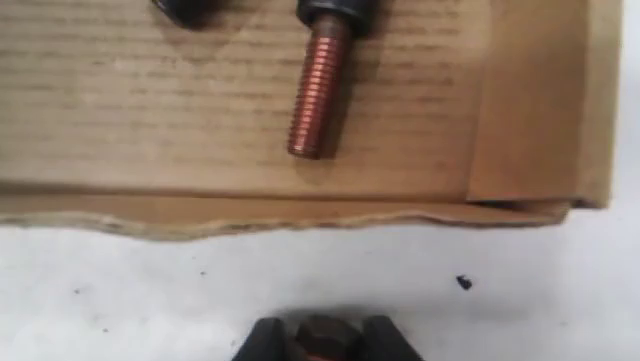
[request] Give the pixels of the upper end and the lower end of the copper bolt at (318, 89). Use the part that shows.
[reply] (337, 15) and (301, 157)
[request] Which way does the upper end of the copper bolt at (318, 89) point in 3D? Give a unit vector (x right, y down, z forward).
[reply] x=0.24, y=-0.96, z=0.12
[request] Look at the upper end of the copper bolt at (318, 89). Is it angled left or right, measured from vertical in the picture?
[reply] Right
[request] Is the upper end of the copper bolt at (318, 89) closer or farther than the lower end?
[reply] Farther
